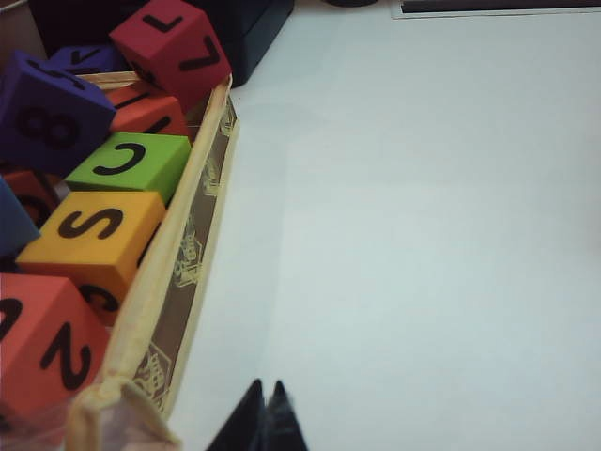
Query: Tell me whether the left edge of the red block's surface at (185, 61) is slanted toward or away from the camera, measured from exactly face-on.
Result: Toward.
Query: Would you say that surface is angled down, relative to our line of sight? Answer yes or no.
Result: Yes.
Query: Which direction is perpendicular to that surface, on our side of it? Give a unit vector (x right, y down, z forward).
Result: (0.70, 0.48, -0.53)
